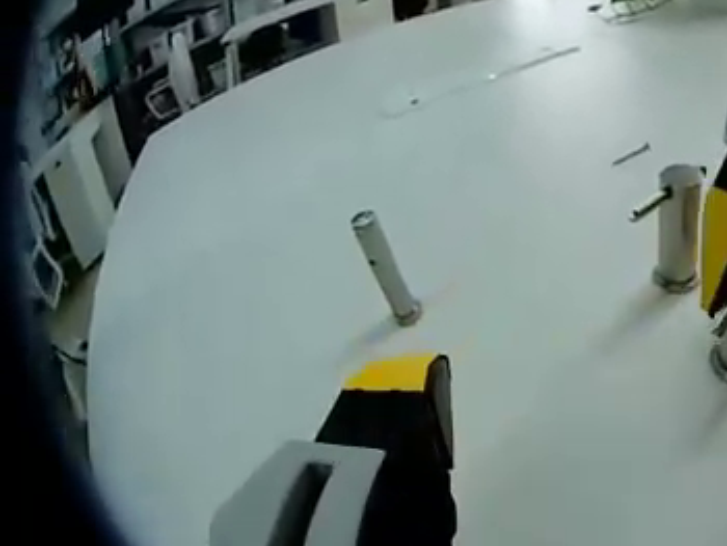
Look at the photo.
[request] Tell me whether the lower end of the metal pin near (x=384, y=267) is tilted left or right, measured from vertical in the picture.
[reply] Right
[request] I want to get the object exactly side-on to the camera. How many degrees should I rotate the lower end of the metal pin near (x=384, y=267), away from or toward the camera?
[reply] Turn it 37 degrees toward the camera
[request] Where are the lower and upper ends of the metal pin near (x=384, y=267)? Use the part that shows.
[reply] (x=412, y=322) and (x=360, y=211)
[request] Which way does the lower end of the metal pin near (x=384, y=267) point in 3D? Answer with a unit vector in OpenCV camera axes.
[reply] x=0.39, y=0.71, z=0.58
